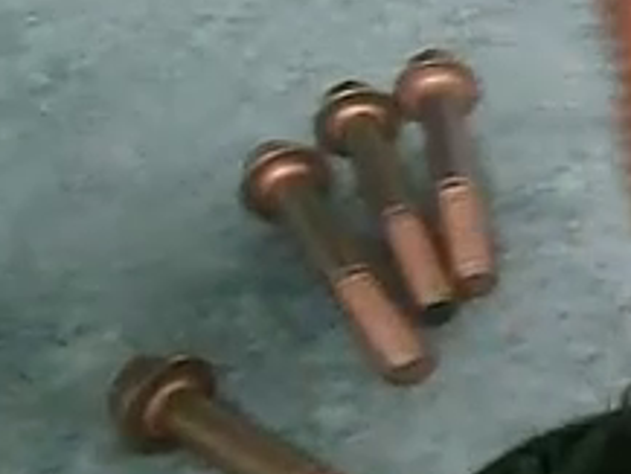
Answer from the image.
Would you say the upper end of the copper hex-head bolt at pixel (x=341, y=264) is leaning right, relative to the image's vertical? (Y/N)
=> N
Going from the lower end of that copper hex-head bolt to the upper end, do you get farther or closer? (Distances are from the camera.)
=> farther
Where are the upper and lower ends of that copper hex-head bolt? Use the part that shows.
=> (x=260, y=145) and (x=419, y=380)
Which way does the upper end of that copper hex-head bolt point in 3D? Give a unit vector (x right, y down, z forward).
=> (-0.37, -0.59, 0.71)
